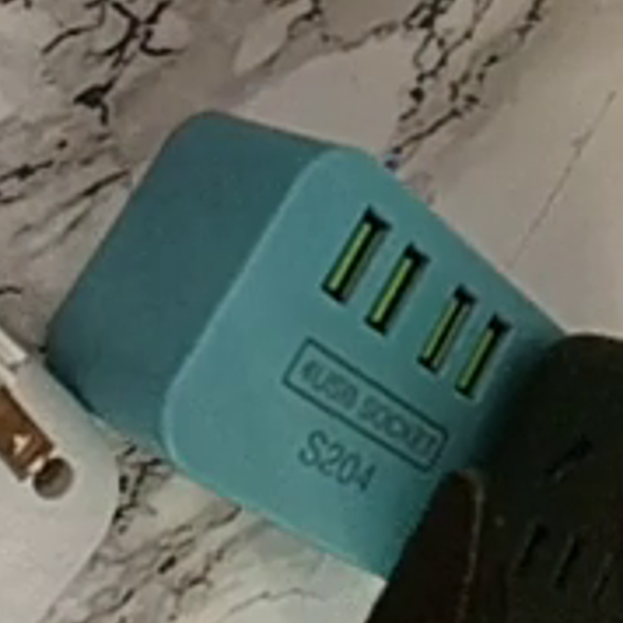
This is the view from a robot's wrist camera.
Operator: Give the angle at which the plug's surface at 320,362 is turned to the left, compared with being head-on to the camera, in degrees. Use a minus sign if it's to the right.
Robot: -38
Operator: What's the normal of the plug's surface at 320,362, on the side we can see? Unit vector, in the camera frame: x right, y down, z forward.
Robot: (0.59, 0.21, -0.78)
